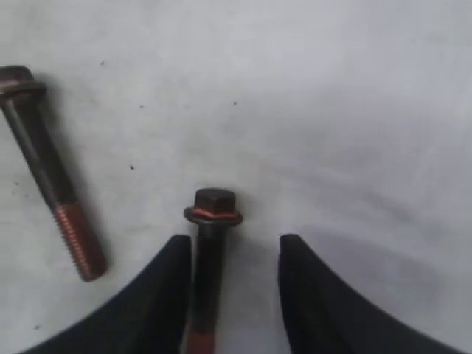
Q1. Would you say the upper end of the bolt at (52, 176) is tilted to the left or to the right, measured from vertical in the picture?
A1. left

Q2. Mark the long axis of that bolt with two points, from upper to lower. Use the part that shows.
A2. (5, 66) and (95, 278)

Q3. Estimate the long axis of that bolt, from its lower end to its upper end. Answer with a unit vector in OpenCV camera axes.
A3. (-0.35, -0.93, -0.13)

